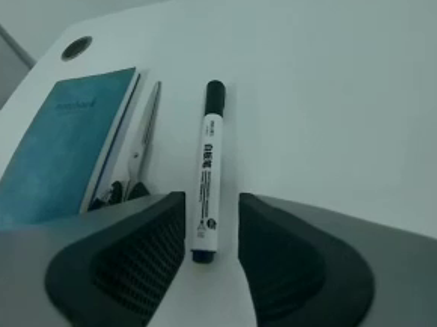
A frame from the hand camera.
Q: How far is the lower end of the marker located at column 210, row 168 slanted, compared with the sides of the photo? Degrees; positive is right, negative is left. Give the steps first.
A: Ends: lower column 204, row 263; upper column 214, row 80
Result: -3
